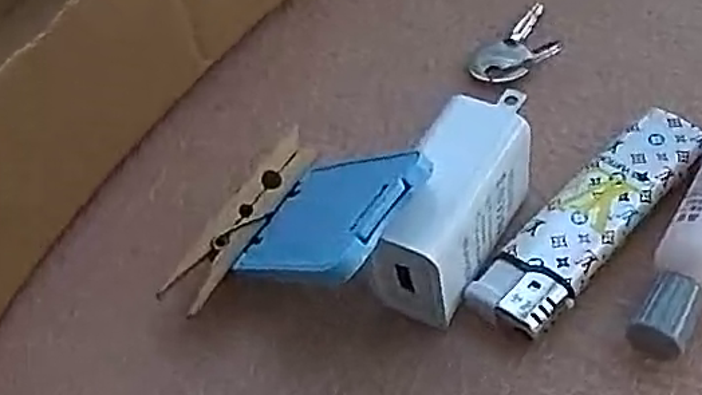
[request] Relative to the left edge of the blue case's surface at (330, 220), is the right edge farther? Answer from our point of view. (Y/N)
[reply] N
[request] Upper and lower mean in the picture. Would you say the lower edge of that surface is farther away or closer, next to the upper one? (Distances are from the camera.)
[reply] Closer.
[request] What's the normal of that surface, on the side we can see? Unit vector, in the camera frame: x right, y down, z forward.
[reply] [-0.64, -0.69, -0.33]
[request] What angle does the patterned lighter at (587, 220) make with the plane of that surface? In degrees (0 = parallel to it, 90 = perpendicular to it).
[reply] 7 degrees.
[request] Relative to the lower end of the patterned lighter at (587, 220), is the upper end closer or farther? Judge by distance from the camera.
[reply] Farther.
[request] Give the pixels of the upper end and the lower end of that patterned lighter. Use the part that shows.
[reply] (691, 119) and (487, 326)
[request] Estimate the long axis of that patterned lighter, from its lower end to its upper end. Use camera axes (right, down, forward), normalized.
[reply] [0.70, -0.64, 0.32]
